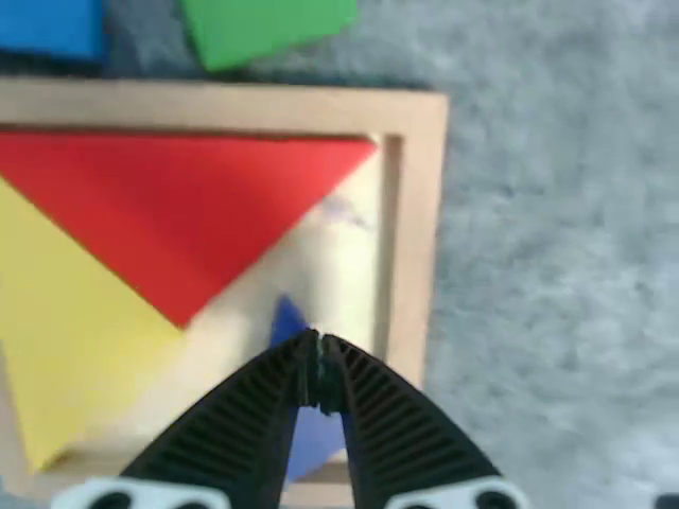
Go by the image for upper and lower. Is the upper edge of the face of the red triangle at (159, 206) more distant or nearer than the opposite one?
Nearer.
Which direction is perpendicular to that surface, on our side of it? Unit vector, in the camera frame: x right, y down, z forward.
[-0.05, 0.32, -0.95]
